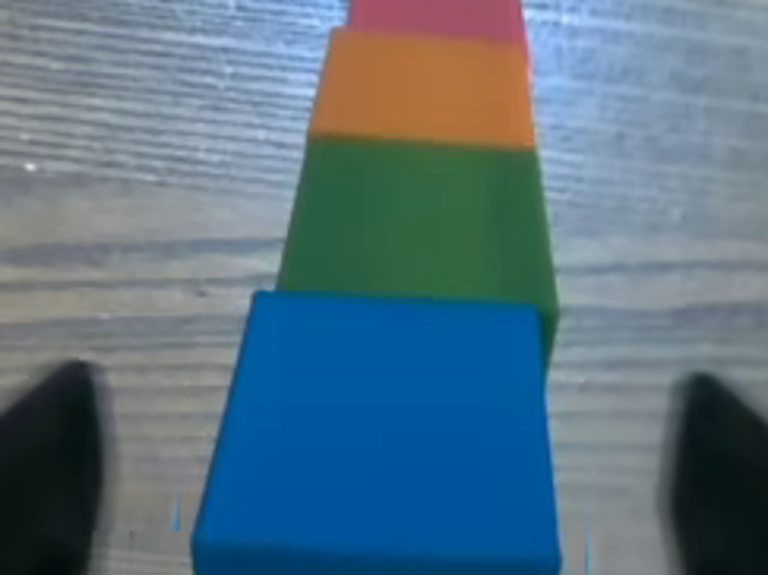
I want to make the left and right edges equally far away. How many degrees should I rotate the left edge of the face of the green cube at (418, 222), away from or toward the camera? turn it 6° away from the camera
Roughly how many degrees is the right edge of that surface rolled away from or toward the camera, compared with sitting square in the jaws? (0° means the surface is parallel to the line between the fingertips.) 1° away
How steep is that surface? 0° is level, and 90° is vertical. 85°
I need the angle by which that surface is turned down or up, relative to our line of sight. 49° up
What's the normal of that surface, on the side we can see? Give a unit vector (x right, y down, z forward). [0.04, -0.71, -0.71]
